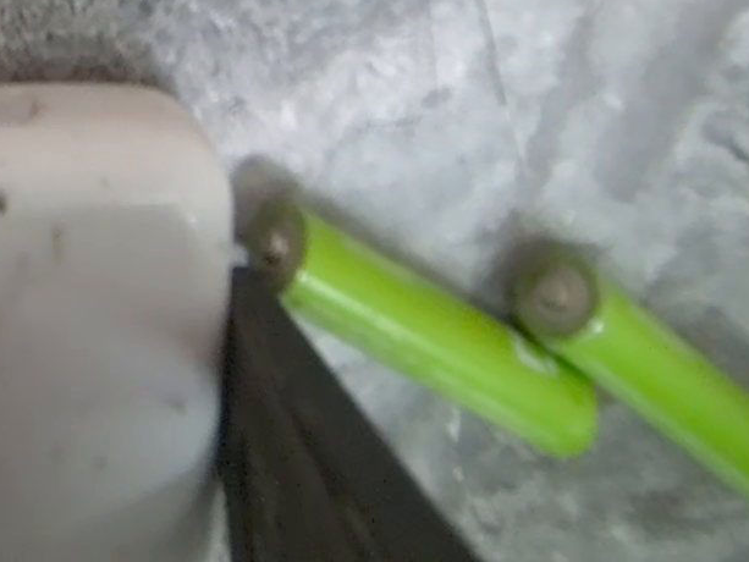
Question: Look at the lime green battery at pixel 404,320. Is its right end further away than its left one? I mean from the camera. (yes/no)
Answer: yes

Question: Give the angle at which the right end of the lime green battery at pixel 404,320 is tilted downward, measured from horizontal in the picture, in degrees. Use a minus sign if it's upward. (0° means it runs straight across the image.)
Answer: 31

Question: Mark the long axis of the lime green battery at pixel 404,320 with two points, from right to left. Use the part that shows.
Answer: 594,434 and 251,229

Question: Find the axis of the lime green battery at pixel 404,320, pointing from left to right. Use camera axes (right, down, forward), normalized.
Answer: x=0.73, y=0.35, z=0.58

